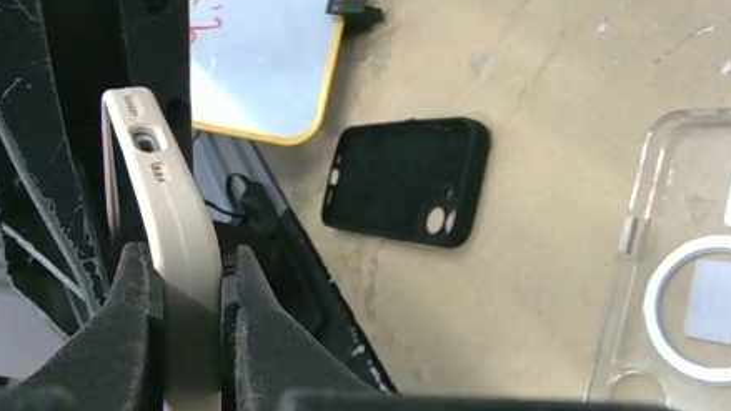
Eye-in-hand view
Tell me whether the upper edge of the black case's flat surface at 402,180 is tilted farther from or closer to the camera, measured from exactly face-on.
Farther.

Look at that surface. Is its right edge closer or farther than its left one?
Closer.

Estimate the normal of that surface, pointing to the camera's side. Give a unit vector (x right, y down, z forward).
[-0.81, -0.20, -0.54]

